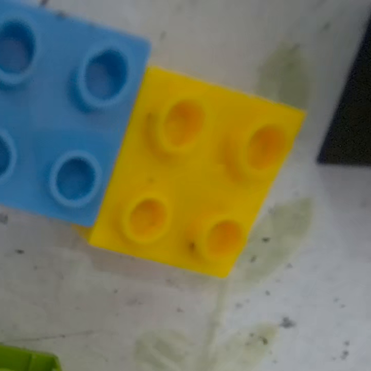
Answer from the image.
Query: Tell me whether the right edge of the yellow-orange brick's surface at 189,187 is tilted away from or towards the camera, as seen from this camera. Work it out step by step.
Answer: Normal (right, down, forward): (0.45, 0.11, -0.89)
Result: Away from the camera
